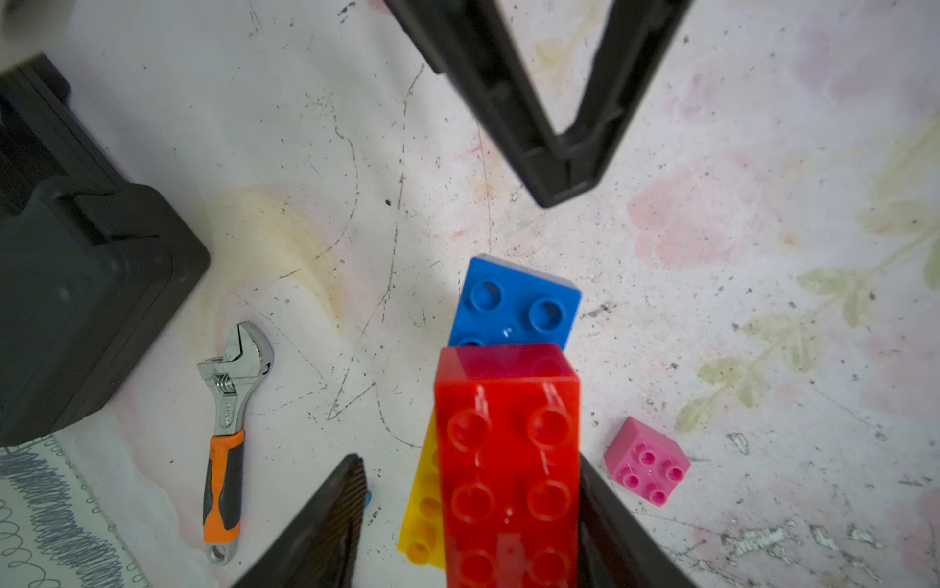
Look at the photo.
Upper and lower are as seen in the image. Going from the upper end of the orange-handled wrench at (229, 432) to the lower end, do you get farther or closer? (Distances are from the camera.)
farther

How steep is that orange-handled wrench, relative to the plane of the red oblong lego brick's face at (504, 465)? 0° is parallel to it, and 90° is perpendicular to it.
4°

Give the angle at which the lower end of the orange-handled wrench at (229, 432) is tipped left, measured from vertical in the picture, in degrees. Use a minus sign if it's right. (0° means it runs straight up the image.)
7

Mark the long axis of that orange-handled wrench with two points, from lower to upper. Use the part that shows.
(213, 567) and (242, 321)

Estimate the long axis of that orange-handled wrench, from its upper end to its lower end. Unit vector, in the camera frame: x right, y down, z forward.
[-0.25, 0.95, 0.20]

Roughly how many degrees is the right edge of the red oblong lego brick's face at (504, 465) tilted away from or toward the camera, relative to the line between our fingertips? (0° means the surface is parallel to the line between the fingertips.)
toward the camera by 3°

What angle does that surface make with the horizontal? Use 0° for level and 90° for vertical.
8°

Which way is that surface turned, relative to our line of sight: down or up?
down

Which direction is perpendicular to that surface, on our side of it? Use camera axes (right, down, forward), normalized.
[-0.04, 0.12, -0.99]

